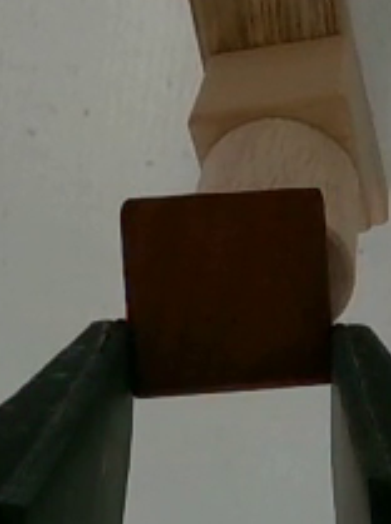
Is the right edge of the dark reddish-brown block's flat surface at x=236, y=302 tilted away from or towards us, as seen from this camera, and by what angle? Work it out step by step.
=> Normal (right, down, forward): (-0.04, 0.10, -0.99)
Result: 0 degrees
